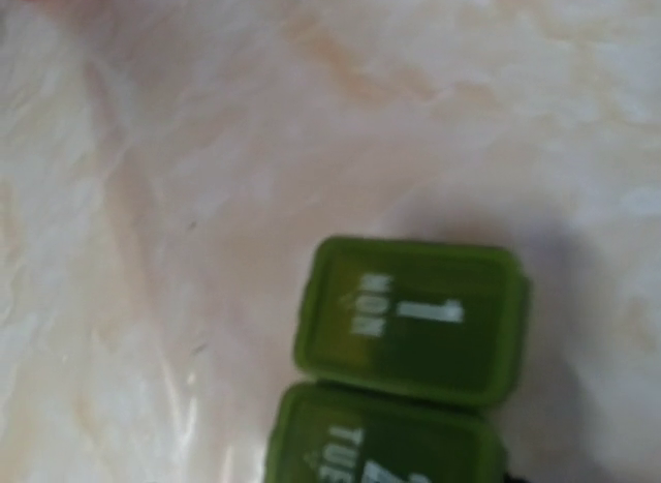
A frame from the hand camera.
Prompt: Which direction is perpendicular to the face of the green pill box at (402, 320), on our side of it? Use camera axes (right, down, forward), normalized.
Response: [-0.44, -0.31, -0.85]

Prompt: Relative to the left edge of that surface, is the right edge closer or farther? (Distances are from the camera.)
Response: closer

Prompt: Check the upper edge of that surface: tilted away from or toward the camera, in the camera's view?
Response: away

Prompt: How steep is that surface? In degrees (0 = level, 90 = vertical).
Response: 2 deg

